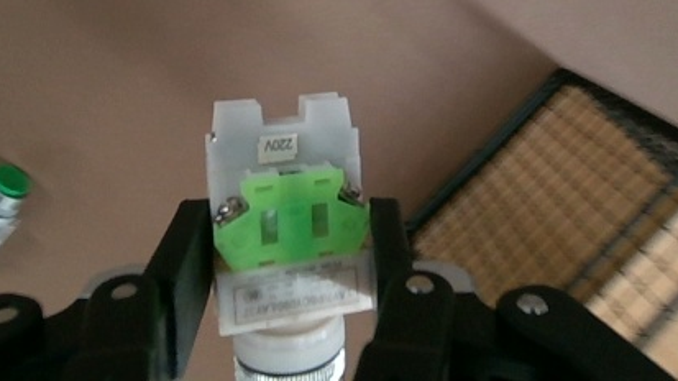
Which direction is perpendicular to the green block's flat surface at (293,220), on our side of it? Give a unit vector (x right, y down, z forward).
x=0.16, y=0.27, z=-0.95
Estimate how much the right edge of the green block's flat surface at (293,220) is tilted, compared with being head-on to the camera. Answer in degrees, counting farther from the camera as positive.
6
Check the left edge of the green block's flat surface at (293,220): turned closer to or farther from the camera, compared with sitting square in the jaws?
Closer
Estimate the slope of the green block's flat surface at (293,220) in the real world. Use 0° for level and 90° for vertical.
10°
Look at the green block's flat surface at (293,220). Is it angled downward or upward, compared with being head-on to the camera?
Down
